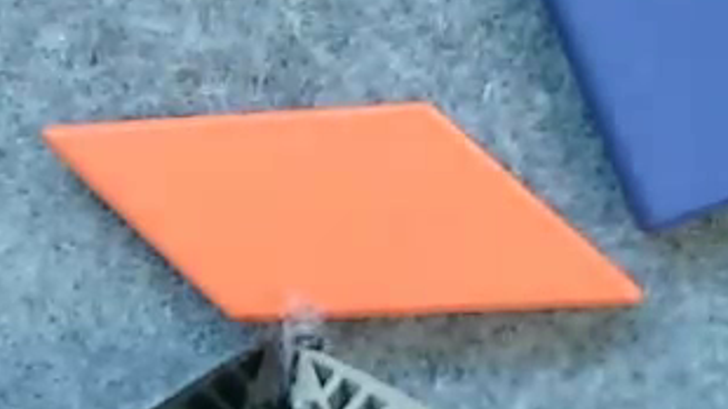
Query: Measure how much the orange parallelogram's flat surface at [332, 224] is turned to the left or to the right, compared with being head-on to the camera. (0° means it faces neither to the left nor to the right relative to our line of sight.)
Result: left by 7 degrees
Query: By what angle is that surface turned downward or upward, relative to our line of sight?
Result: up by 3 degrees
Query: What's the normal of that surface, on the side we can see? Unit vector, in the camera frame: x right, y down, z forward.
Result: (-0.09, -0.08, -0.99)
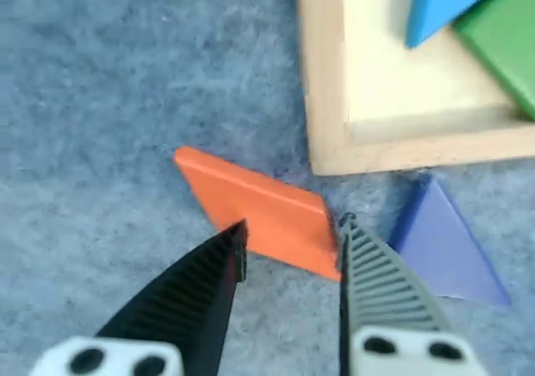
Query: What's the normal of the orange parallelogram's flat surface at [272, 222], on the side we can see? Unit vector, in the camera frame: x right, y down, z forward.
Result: (-0.10, 0.53, -0.84)
